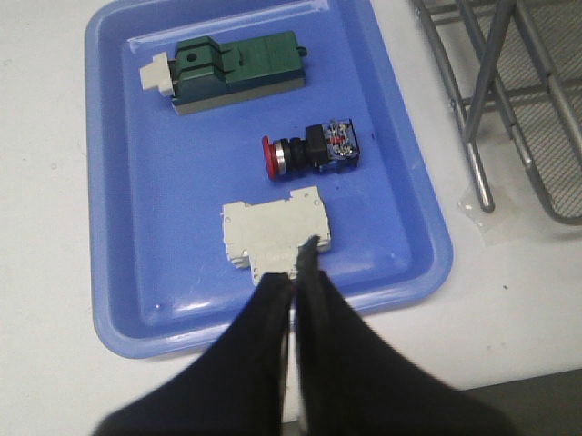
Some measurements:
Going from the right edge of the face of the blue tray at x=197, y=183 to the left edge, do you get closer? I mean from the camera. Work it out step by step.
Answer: Normal (right, down, forward): x=-0.09, y=-0.31, z=-0.95
Result: Nope
